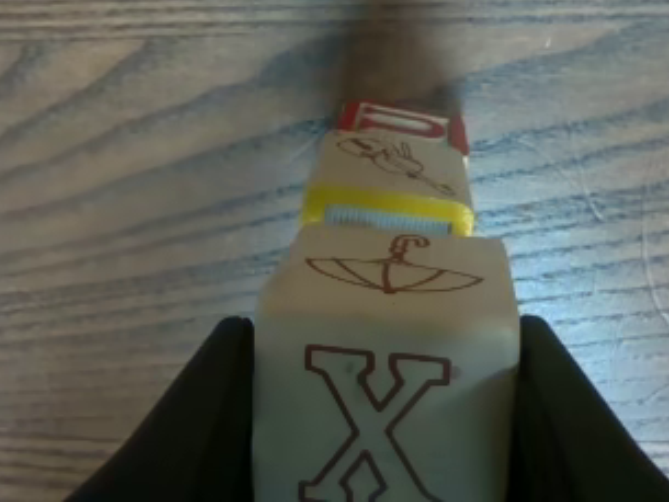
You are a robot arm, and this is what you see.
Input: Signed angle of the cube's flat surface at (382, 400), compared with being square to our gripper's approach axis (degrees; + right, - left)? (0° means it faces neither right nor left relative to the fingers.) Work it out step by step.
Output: Normal (right, down, forward): x=-0.09, y=0.27, z=-0.96
Fingers: x=0.04, y=-0.61, z=0.79
Result: -3
